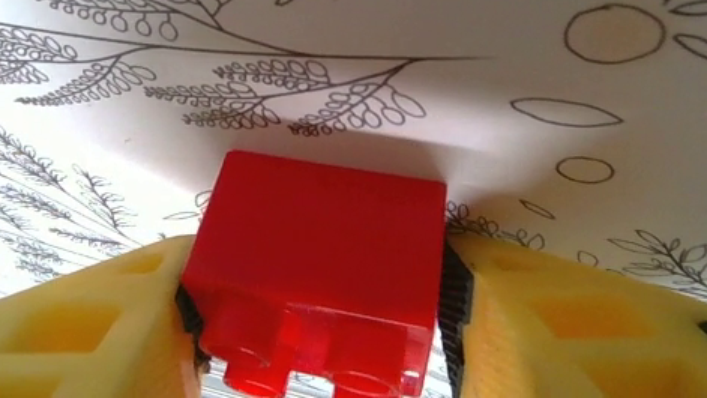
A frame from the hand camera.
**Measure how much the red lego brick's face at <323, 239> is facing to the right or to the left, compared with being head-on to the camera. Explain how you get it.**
Normal (right, down, forward): [-0.05, -0.35, -0.93]
Result: Left by 5 degrees.

